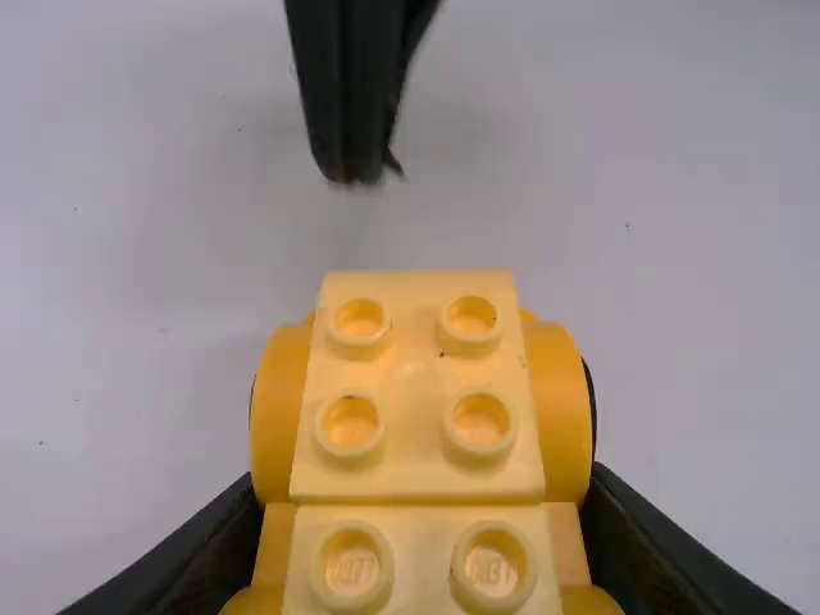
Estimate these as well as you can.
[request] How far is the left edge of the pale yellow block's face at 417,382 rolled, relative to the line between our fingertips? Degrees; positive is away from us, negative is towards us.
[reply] 0
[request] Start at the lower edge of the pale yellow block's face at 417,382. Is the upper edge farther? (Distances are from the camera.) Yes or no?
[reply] Yes.
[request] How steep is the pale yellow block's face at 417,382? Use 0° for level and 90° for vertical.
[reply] 3°.
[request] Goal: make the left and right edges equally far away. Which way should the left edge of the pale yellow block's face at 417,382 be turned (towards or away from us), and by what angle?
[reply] 0°.
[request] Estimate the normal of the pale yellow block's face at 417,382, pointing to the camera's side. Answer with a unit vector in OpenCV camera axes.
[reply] [-0.02, -0.58, -0.82]
